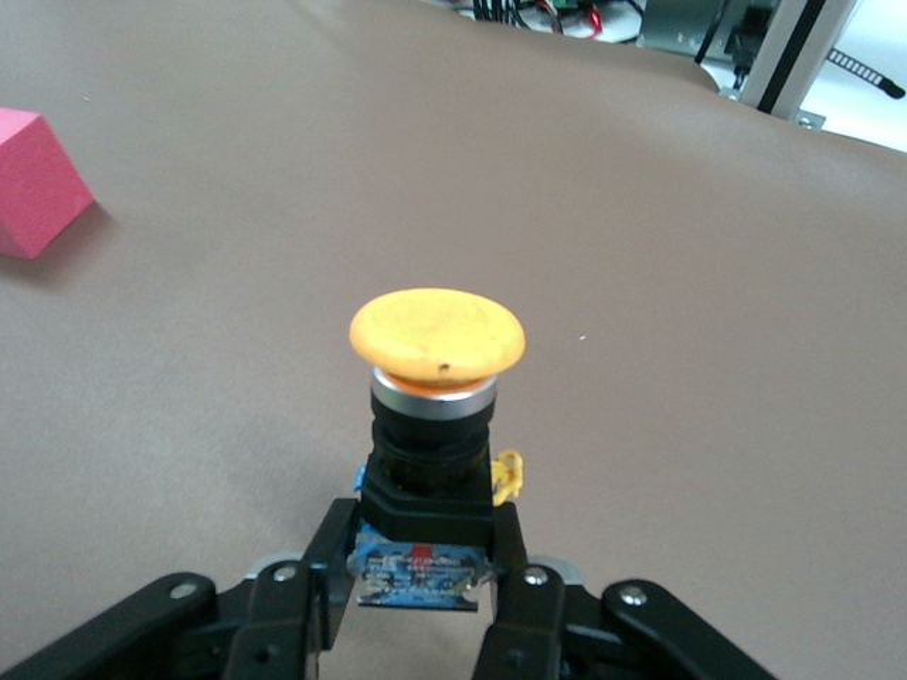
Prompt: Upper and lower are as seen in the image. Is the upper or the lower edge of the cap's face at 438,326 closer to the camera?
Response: Lower.

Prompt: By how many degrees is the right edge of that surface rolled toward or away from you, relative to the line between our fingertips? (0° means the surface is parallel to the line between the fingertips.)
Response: Away by 3°.

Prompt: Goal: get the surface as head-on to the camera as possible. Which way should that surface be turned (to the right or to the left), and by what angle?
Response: Turn it left by 2°.

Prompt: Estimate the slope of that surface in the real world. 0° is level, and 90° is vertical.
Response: 20°.

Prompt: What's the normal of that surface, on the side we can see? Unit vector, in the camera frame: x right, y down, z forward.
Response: [0.04, -0.84, -0.54]

